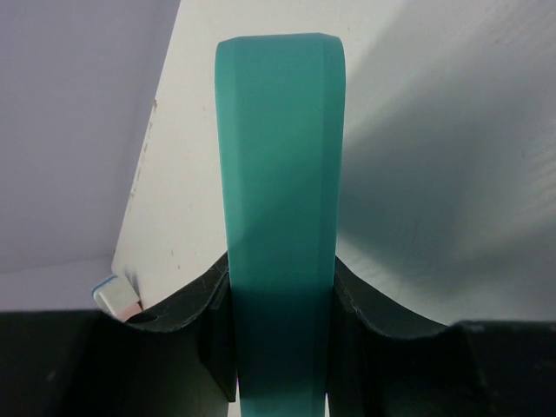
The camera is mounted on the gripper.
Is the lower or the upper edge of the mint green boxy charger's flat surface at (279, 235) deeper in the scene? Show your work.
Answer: Normal (right, down, forward): (-0.04, 0.32, -0.95)
Result: lower
